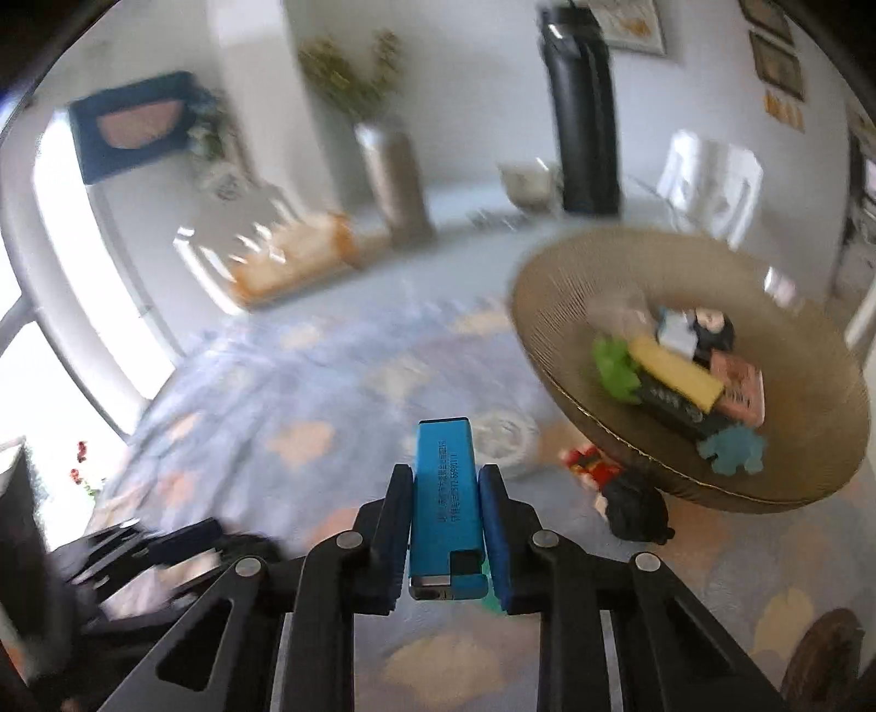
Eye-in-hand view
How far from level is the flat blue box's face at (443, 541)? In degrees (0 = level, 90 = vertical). 12°
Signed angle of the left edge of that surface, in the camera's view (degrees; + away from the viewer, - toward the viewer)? 4
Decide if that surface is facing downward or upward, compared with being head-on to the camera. upward
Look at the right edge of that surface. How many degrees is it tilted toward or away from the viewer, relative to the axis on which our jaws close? 4° toward the viewer
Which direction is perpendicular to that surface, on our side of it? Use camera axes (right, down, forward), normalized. (-0.08, -0.87, -0.48)
